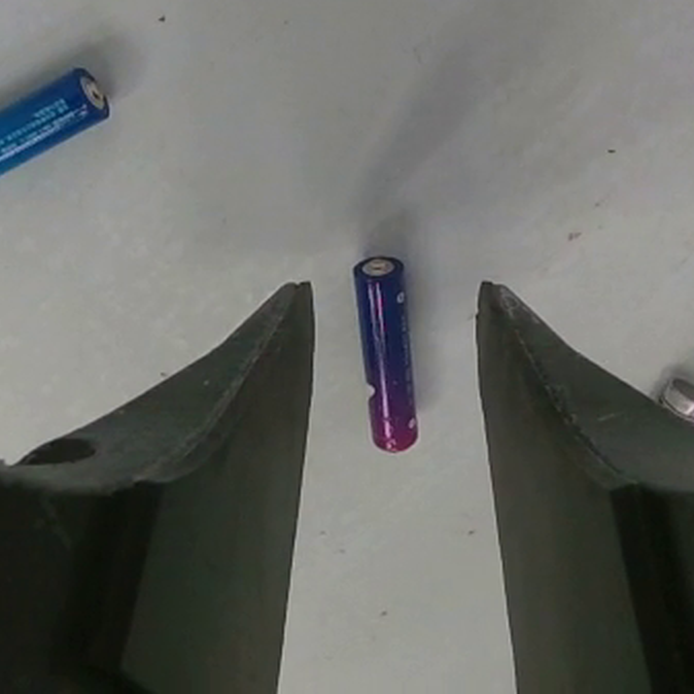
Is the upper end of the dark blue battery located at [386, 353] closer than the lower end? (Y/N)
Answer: Y
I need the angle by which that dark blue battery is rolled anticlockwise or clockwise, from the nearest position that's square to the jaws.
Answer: 5° anticlockwise
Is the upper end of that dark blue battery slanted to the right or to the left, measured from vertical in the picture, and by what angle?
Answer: 7° left
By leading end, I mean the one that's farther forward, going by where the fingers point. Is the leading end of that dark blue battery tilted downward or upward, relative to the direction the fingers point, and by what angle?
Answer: 61° up
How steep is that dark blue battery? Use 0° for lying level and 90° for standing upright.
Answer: 1°
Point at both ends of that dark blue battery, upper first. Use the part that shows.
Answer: [375, 257] and [398, 452]
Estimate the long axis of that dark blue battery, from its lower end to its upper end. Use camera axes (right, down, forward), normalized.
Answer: (-0.12, -0.85, -0.52)
